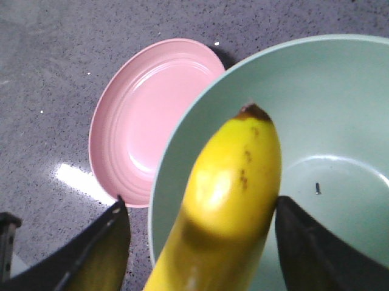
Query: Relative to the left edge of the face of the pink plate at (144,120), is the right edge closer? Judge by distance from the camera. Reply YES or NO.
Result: YES
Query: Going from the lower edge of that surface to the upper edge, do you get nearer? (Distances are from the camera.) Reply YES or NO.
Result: NO
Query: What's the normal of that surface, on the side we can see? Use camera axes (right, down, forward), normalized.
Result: [-0.53, -0.26, -0.81]
